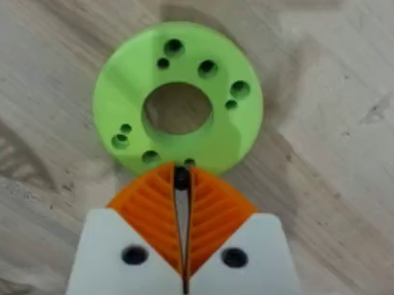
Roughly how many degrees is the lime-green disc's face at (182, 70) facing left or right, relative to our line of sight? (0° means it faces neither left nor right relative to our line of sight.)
1 deg right
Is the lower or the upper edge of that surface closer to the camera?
upper
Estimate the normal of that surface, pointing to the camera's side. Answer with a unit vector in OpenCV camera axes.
(0.05, 0.45, -0.89)
